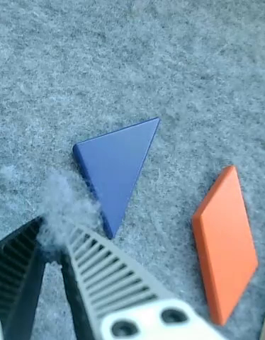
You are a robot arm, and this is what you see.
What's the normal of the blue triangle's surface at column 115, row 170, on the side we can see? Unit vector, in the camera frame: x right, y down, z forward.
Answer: x=0.32, y=-0.22, z=-0.92
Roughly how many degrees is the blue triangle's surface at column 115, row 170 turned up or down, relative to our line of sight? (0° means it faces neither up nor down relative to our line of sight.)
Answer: up by 13 degrees
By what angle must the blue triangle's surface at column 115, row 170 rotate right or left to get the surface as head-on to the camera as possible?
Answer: turn it left by 16 degrees
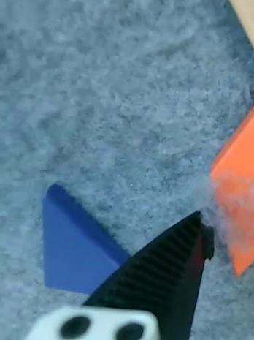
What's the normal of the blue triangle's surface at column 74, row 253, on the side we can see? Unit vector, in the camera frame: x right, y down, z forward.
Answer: x=-0.24, y=0.48, z=-0.84
